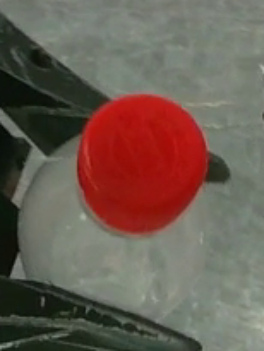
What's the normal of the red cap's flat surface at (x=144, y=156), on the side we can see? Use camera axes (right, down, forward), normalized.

(0.03, -0.24, -0.97)

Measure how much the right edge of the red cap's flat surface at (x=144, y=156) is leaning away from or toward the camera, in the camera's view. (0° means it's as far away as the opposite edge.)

away from the camera by 3°

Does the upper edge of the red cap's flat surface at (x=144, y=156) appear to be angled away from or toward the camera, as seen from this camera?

away from the camera

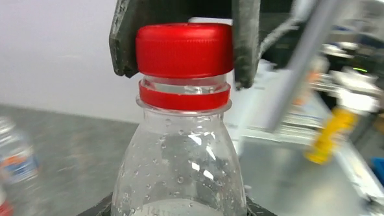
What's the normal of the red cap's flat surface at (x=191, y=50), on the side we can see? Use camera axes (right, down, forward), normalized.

(0.30, 0.09, -0.95)

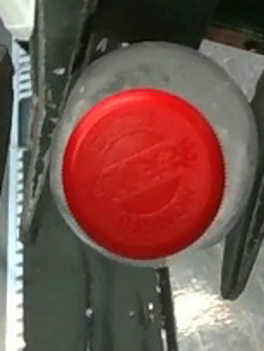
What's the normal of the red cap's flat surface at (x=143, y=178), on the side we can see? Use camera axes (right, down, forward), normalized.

(-0.07, 0.06, -1.00)

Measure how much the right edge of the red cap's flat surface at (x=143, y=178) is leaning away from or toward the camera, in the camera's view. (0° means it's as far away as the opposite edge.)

toward the camera by 3°

